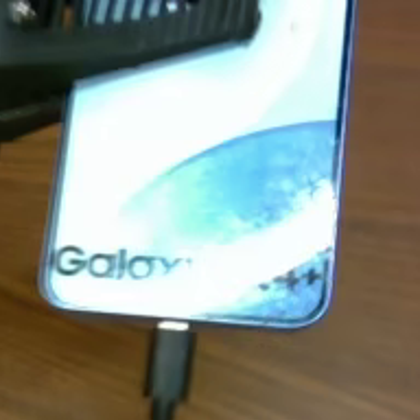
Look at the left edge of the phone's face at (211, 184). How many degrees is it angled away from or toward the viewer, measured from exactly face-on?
Toward by 7 deg
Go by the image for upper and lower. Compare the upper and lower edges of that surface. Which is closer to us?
Lower
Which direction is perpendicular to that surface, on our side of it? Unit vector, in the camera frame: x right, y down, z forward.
(0.11, -0.35, -0.93)
